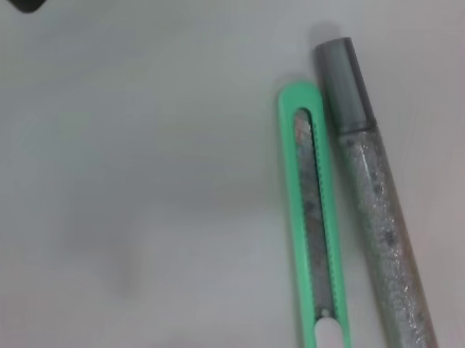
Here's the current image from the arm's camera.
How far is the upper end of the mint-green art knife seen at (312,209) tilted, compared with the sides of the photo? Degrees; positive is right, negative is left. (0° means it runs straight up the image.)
-6
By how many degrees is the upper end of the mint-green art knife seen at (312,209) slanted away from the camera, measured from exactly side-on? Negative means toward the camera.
-5
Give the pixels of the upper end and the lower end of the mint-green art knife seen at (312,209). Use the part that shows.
(298,82) and (327,347)
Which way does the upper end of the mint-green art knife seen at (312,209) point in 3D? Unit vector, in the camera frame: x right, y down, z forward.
(-0.08, -1.00, -0.02)
